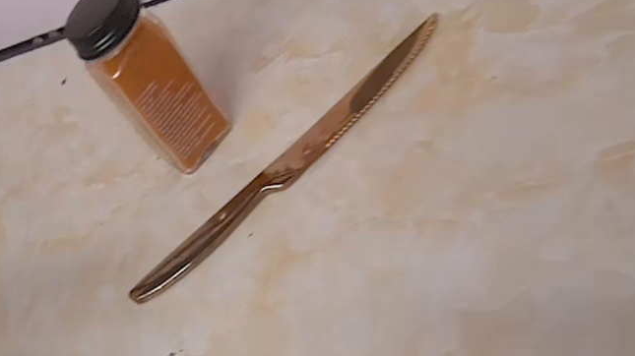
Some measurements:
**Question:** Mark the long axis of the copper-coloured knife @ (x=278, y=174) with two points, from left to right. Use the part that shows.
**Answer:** (x=135, y=303) and (x=443, y=24)

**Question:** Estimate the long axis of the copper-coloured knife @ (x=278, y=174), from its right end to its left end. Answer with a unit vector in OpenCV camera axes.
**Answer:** x=-0.76, y=0.64, z=-0.14

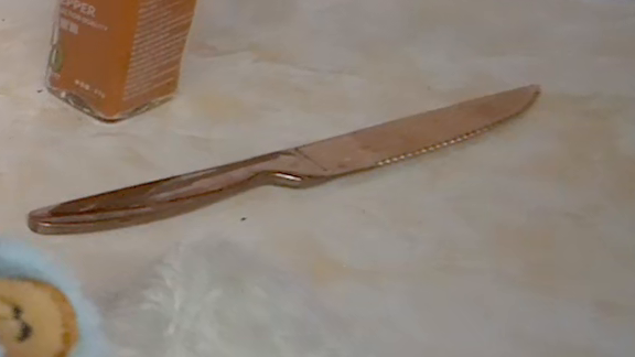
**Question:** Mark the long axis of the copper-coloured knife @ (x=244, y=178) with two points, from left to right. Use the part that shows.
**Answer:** (x=29, y=230) and (x=547, y=105)

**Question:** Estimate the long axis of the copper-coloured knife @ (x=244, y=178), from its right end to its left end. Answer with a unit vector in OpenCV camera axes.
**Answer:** x=-0.72, y=0.23, z=-0.65

